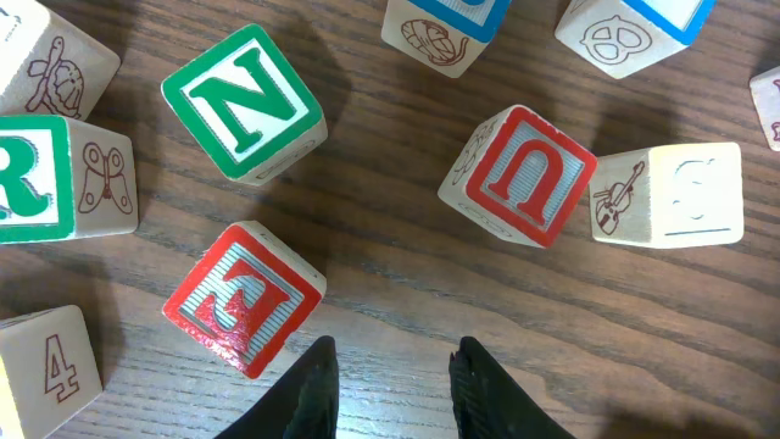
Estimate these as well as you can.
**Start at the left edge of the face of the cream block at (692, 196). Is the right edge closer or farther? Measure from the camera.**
farther

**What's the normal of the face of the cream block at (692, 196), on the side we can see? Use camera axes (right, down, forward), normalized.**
(0.10, 0.03, -0.99)

